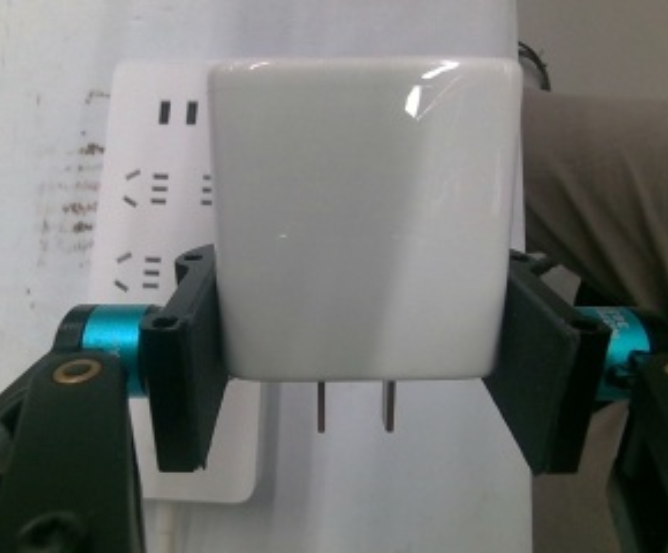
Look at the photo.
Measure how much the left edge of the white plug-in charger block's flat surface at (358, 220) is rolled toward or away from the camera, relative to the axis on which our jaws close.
Away by 2 deg.
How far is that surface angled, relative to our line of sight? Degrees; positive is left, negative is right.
-4
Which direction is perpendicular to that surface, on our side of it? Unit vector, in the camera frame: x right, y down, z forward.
(0.02, 0.24, -0.97)
